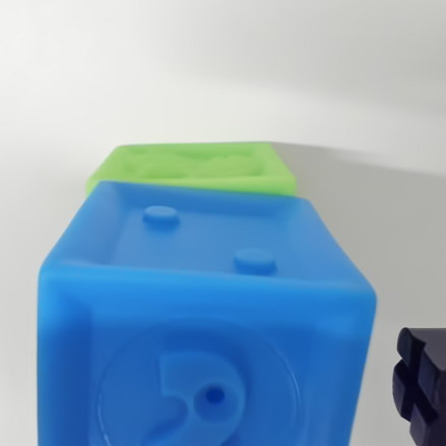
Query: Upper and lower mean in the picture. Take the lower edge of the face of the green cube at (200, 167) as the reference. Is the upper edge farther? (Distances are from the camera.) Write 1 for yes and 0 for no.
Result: 1
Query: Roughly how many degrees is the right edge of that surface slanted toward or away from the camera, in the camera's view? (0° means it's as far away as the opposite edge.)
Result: 3 deg toward the camera
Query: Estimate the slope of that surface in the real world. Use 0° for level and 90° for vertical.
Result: 88 deg
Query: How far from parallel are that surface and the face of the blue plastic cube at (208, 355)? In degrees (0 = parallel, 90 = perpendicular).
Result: 87 deg
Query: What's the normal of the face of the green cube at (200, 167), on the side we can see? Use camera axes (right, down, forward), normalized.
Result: [0.00, -0.94, -0.35]
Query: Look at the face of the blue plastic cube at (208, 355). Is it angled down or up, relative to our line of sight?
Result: Down
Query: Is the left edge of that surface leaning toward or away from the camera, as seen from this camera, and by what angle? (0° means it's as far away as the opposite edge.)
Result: 2 deg toward the camera
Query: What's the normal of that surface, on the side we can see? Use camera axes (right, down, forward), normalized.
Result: [0.06, 0.30, -0.95]
